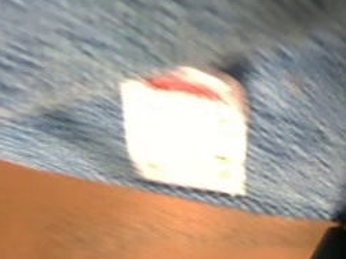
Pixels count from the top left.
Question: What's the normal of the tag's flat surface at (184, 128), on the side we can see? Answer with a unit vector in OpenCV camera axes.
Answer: x=-0.37, y=0.67, z=-0.64

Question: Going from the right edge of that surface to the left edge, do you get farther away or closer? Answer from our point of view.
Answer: Farther away.

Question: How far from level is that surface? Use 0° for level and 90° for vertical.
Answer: 2°.

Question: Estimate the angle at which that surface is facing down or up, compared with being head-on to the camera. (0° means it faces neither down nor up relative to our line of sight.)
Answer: 46° down.

